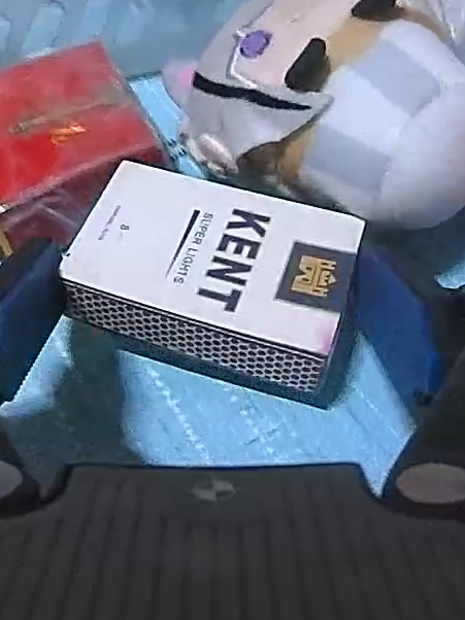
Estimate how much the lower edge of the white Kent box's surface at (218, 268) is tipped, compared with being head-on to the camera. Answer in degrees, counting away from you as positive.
-33

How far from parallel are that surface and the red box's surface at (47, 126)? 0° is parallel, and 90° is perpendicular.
8 degrees

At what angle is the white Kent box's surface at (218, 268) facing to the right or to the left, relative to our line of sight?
0 degrees

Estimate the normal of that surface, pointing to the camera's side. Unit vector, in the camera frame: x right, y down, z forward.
(0.02, -0.50, -0.86)

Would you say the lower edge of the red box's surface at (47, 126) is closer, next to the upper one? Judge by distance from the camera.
yes

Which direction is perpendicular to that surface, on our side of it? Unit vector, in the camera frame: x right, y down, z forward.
(-0.04, -0.60, -0.80)

